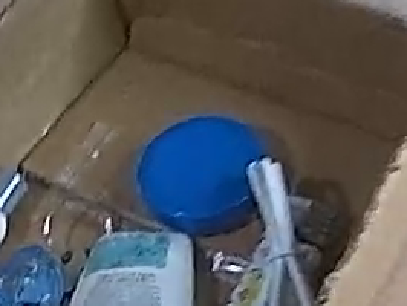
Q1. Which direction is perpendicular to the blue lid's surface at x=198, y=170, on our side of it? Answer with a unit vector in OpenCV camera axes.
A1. x=-0.21, y=-0.63, z=-0.75

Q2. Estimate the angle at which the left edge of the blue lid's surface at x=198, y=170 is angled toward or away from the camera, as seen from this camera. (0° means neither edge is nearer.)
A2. 16° away

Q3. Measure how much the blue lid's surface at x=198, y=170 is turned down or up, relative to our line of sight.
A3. 39° up

